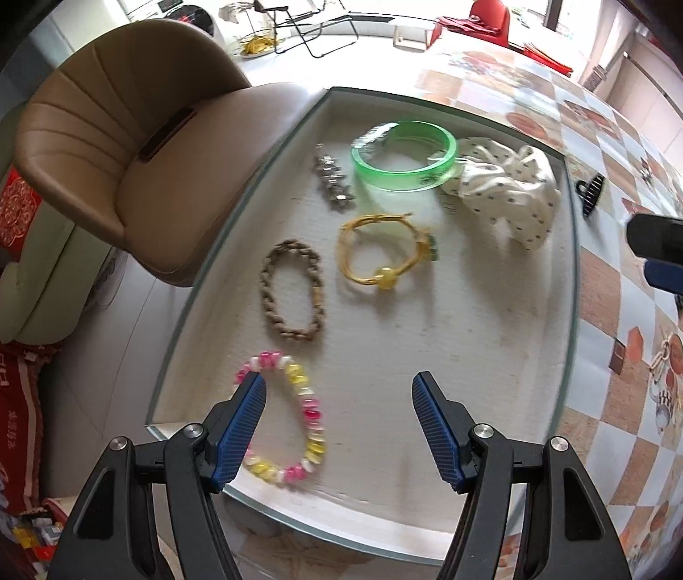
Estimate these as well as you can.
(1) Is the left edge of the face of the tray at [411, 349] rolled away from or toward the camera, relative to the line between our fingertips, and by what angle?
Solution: 7° away
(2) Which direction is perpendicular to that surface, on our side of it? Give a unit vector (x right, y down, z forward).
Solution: x=-0.10, y=-0.31, z=-0.95
